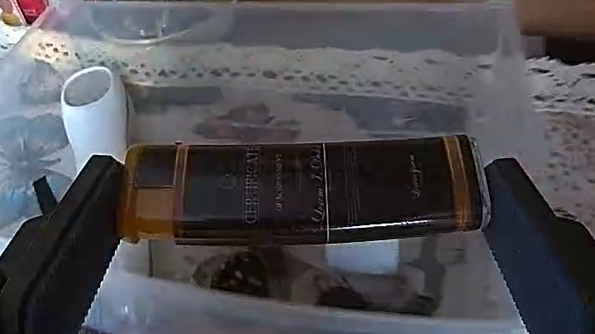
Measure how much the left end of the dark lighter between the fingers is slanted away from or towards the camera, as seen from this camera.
1 deg towards

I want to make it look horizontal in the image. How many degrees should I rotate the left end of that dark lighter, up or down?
turn it 2 deg up

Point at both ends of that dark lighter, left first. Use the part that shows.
120,194 and 489,182

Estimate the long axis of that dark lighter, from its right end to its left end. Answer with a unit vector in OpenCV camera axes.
[-1.00, 0.03, 0.00]

